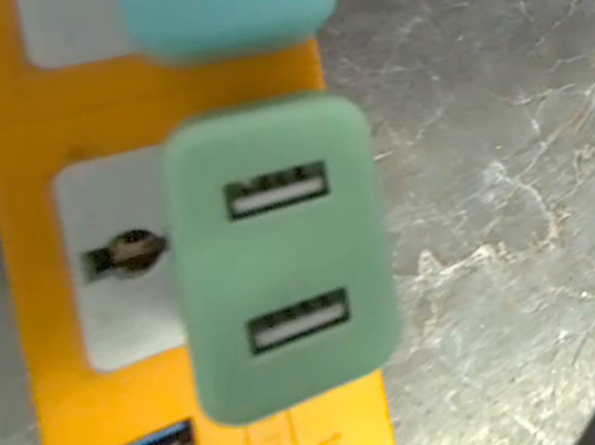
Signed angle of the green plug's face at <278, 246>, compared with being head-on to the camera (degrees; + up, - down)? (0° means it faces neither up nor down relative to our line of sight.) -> -10
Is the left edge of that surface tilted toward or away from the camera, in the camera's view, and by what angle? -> 5° toward the camera
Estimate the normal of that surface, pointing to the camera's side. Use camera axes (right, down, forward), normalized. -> (0.10, 0.15, -0.98)
